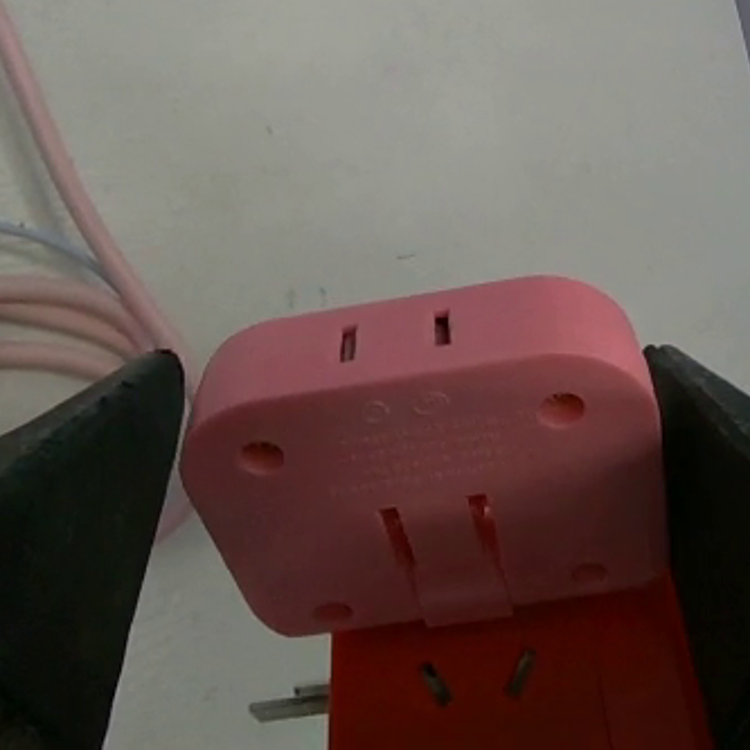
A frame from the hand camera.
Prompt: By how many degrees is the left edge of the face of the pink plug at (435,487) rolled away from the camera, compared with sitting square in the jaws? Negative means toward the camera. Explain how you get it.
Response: Normal (right, down, forward): x=-0.01, y=0.65, z=-0.76
Line between the fingertips: x=1.00, y=0.01, z=-0.08
Result: -3

